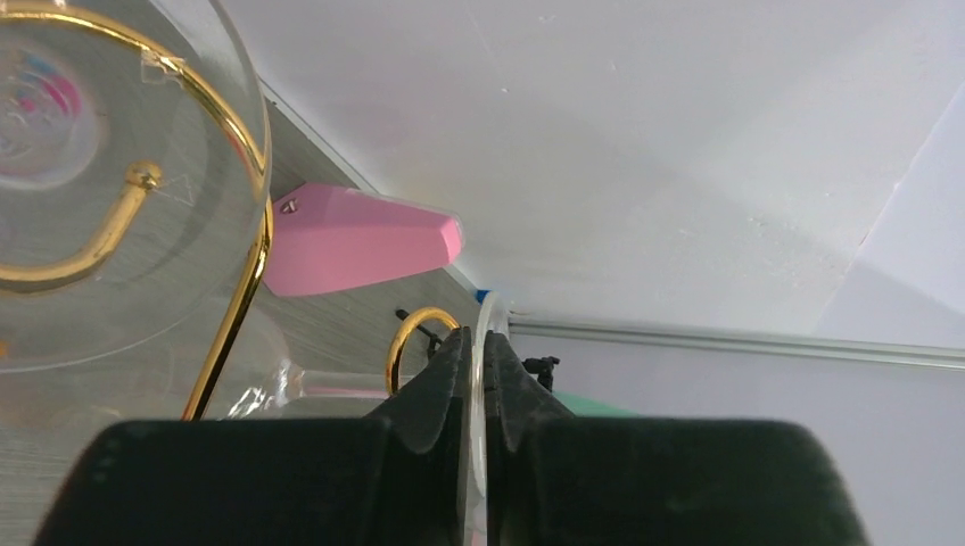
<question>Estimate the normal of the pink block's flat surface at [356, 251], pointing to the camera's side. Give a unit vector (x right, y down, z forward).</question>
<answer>[-0.16, 0.51, -0.85]</answer>
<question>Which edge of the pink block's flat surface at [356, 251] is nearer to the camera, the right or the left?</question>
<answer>Right</answer>
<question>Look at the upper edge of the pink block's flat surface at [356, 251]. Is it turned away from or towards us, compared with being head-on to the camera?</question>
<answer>Towards</answer>
